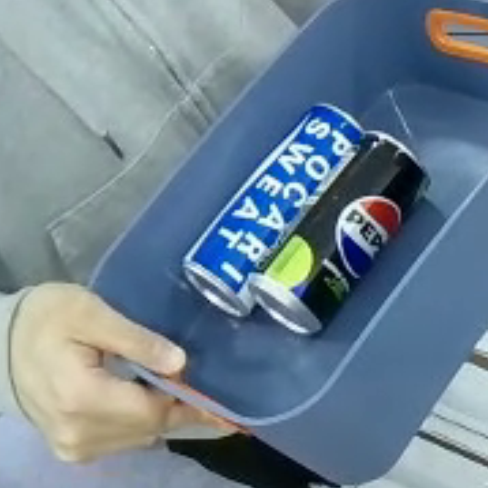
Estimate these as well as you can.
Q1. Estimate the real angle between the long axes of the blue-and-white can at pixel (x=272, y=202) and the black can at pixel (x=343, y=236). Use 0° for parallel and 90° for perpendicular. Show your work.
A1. Ends: upper (x=347, y=115); lower (x=200, y=292)
Axis, lower to upper (right, down, forward): (0.60, -0.73, 0.31)
Other ends: upper (x=409, y=151); lower (x=279, y=323)
Other axis, lower to upper: (0.60, -0.76, 0.25)
Result: 4°

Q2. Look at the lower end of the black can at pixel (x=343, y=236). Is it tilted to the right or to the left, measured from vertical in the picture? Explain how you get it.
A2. Ends: lower (x=279, y=323); upper (x=409, y=151)
Result: To the left

